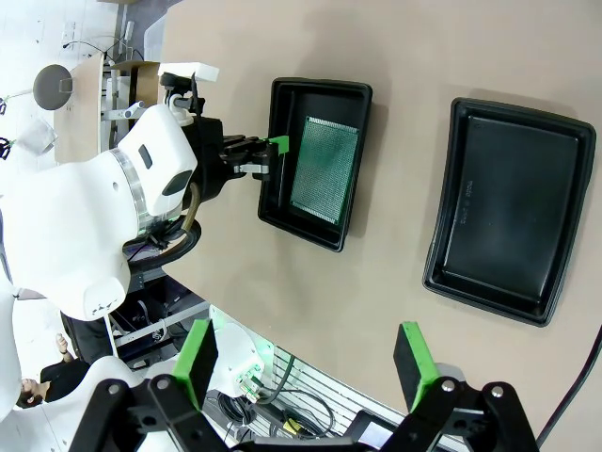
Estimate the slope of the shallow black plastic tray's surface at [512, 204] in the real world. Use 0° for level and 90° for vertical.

1°

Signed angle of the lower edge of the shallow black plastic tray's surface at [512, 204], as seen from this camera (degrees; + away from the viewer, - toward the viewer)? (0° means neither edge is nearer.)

7

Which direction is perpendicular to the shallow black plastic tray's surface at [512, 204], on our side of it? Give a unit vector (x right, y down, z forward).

x=-0.62, y=0.18, z=-0.77

